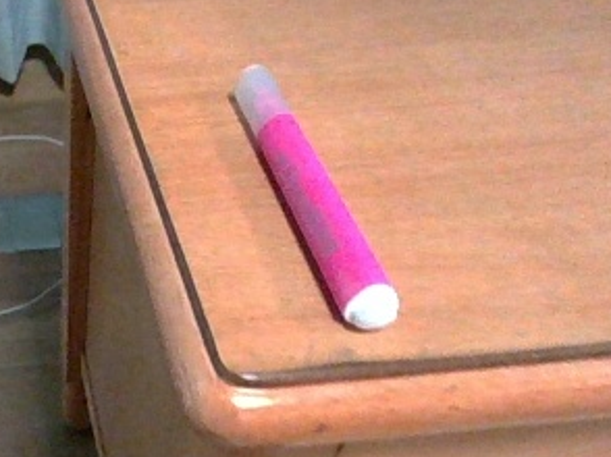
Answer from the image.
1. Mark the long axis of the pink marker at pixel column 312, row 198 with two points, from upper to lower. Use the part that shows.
column 241, row 71 and column 382, row 326
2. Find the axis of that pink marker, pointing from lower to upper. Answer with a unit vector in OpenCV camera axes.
[-0.31, -0.60, 0.74]
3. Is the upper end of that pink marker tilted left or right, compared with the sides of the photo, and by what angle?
29 deg left
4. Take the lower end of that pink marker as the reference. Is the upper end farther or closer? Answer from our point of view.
Farther
